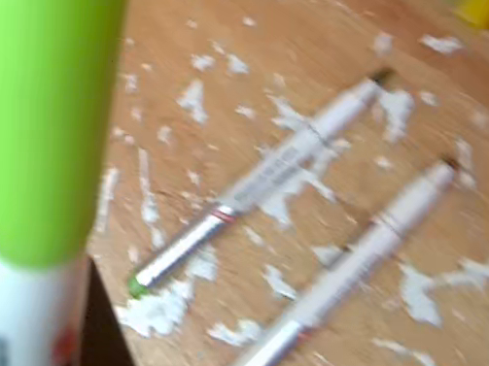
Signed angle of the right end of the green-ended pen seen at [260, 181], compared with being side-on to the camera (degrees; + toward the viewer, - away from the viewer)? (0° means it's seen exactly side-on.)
10

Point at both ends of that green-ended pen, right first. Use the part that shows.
[390, 71] and [132, 290]

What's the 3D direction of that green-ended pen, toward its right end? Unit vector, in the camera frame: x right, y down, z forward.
(0.77, -0.62, -0.18)

